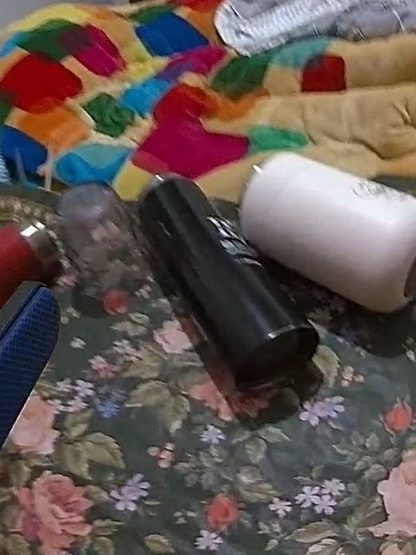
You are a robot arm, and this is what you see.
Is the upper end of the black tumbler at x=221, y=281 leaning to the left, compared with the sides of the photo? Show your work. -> Ends: upper x=156, y=180; lower x=289, y=379
Result: yep
